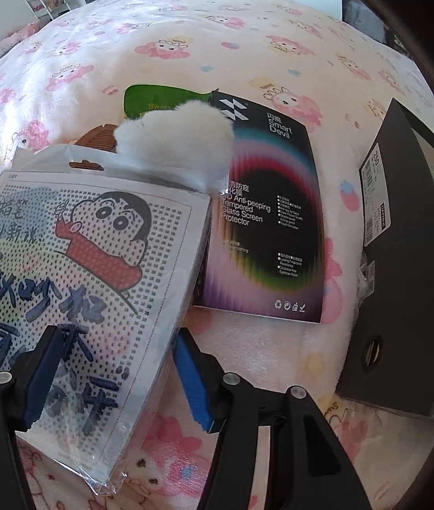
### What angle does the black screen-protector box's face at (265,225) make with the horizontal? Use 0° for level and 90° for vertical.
12°

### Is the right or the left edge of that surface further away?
right

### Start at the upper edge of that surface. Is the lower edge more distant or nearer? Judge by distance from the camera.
nearer

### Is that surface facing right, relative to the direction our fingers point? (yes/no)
no

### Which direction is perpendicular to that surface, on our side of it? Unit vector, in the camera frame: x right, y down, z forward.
[0.28, -0.19, -0.94]

